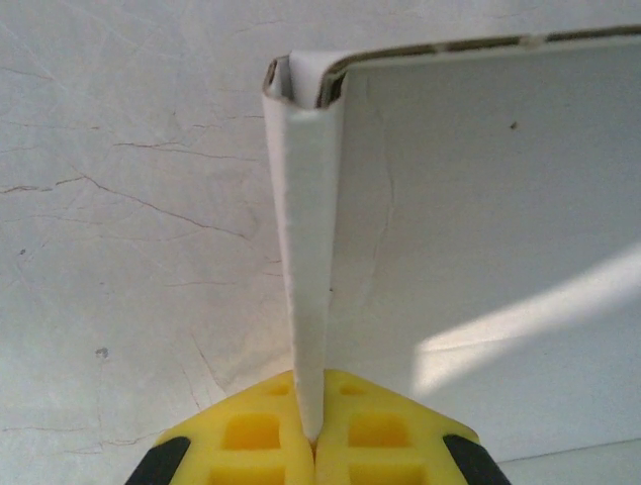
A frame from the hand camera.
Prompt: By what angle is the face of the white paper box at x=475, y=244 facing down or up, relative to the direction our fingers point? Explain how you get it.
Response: Normal (right, down, forward): (0.06, 0.00, -1.00)
Fingers: (-0.02, -0.44, 0.90)
Result: 26° up.

